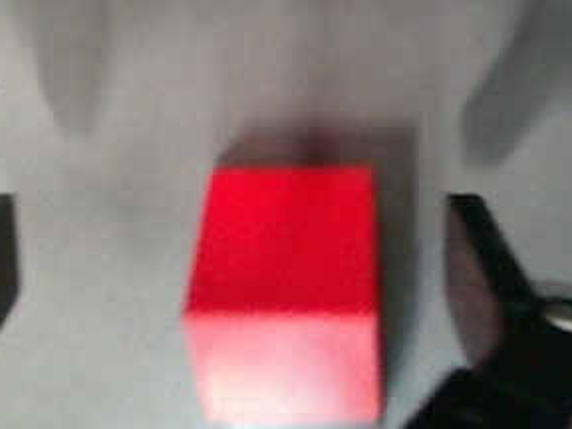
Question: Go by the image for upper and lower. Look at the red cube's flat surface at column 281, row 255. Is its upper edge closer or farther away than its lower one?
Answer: Farther away.

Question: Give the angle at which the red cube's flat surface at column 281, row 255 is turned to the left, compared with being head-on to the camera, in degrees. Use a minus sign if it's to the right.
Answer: 7

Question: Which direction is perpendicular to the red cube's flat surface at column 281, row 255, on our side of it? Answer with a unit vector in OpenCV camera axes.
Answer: (-0.09, -0.67, -0.74)

